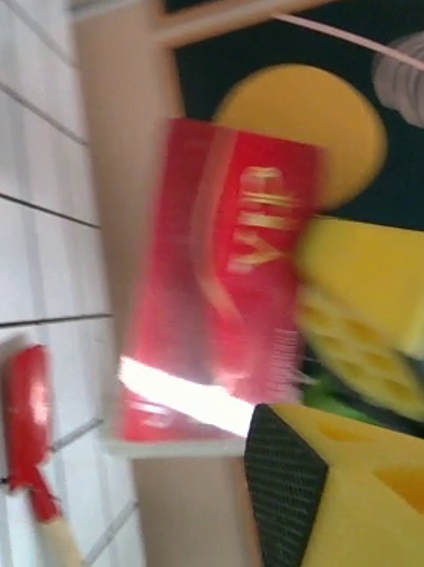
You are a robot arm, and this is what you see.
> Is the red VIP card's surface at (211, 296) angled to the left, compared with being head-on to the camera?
no
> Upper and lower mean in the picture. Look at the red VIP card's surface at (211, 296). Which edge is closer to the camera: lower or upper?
the upper edge
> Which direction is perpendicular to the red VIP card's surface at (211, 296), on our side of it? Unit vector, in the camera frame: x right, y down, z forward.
(0.50, 0.13, -0.86)
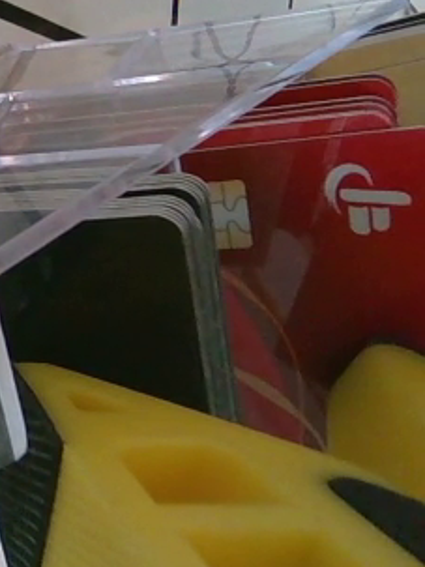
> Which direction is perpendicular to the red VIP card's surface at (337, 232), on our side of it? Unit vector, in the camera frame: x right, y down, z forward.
(-0.04, 0.42, -0.91)
